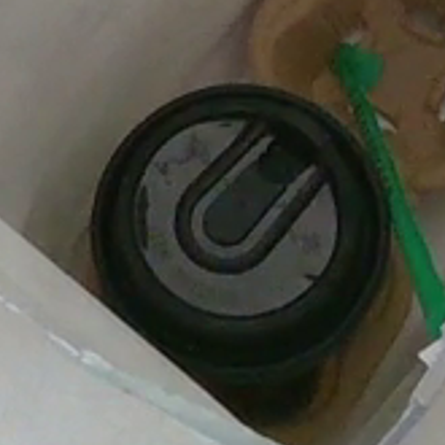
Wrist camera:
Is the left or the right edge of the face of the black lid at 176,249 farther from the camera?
left

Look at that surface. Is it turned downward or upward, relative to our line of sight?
up

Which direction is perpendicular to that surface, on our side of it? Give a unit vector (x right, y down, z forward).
x=-0.10, y=-0.25, z=-0.96

